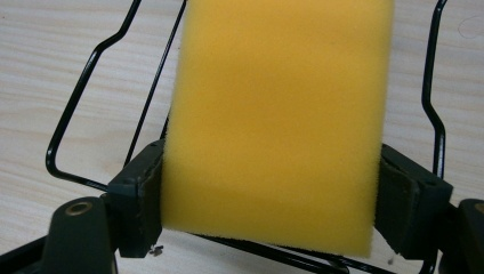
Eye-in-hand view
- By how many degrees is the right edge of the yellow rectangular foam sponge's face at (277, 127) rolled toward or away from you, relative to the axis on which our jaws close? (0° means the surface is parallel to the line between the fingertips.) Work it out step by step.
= Normal (right, down, forward): (-0.04, -0.03, -1.00)
Line between the fingertips: (1.00, 0.01, 0.01)
Result: 3 degrees toward me
